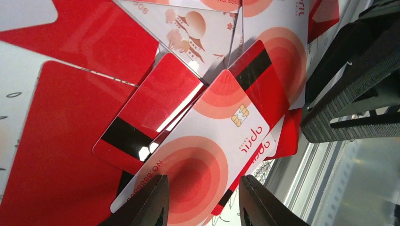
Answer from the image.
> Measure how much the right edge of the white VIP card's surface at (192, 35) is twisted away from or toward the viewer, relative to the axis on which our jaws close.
Away from the viewer by 37°.
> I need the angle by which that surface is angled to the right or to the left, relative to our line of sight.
To the right by 34°.
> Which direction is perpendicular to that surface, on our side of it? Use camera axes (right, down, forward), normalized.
(0.58, 0.13, -0.80)
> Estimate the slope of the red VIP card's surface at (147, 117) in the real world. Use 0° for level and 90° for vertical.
2°.
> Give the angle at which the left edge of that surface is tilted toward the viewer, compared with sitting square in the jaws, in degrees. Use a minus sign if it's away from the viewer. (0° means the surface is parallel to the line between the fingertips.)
35
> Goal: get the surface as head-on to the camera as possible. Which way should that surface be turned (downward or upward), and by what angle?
Turn it upward by 9°.
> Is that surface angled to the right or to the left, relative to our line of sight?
To the right.
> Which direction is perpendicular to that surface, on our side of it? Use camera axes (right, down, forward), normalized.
(0.56, 0.12, -0.82)
